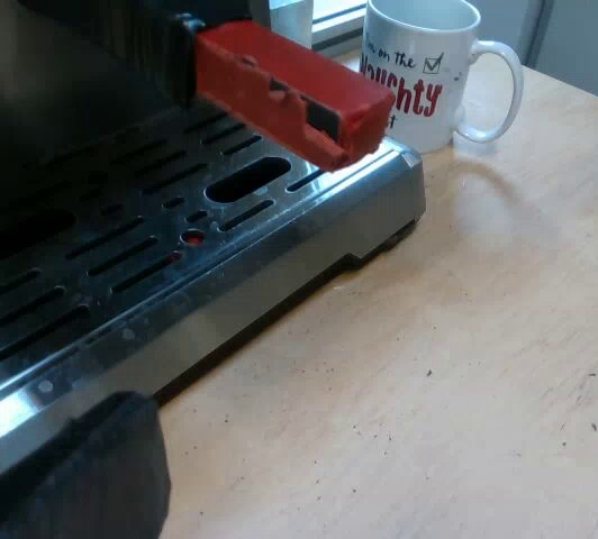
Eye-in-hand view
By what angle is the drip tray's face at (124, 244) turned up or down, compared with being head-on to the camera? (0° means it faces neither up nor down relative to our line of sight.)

51° up.

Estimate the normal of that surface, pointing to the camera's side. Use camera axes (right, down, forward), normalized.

(0.07, -0.75, -0.65)

